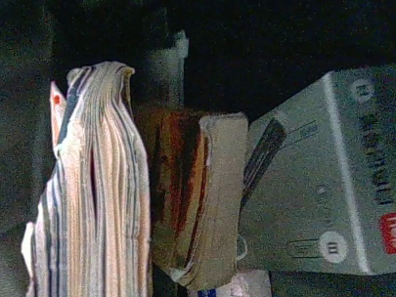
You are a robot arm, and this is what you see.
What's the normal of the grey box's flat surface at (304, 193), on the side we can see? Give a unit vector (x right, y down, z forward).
[-0.88, 0.06, -0.47]
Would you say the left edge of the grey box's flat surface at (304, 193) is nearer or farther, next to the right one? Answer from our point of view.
farther
